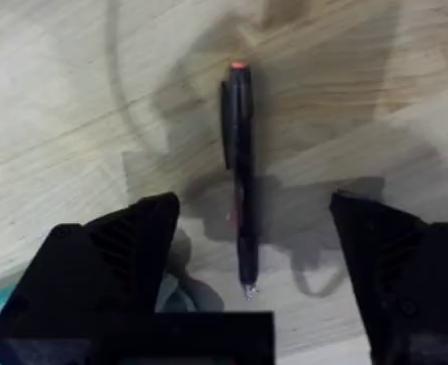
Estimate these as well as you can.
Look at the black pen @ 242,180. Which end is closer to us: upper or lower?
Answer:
Upper.
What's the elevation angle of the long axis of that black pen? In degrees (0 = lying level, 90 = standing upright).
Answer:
1 degree.
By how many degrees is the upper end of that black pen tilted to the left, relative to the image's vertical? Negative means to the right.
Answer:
4
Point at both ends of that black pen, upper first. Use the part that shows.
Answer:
232,61 and 251,299
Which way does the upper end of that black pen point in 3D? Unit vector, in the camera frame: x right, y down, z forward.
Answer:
(-0.09, -0.89, -0.44)
